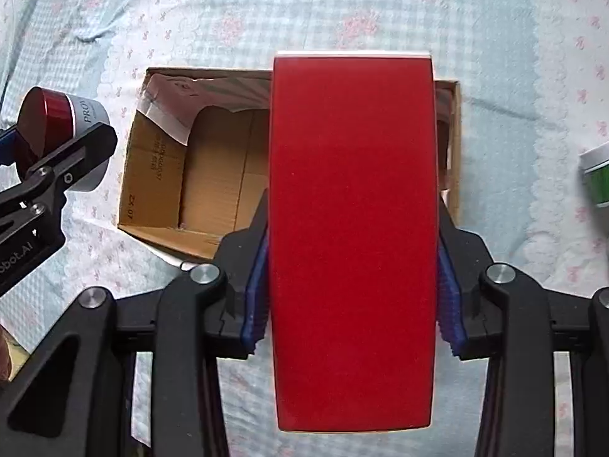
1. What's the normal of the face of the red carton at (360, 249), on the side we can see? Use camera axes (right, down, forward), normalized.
x=-0.12, y=0.13, z=-0.98
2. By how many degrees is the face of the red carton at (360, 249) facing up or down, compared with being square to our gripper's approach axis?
up by 26 degrees
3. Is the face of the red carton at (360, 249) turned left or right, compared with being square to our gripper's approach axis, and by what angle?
left by 1 degree
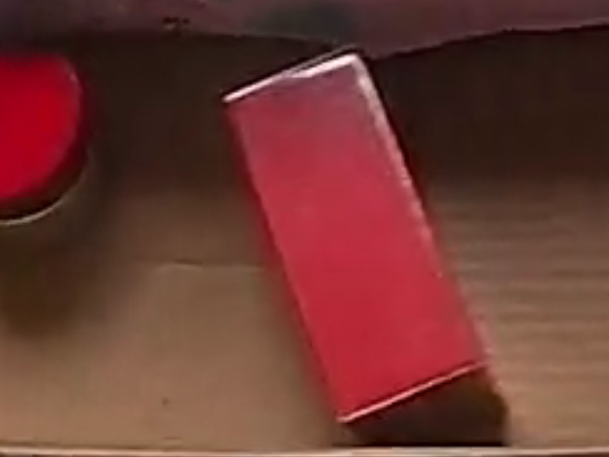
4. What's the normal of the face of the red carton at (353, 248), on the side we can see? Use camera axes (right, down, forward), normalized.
x=-0.28, y=-0.36, z=-0.89
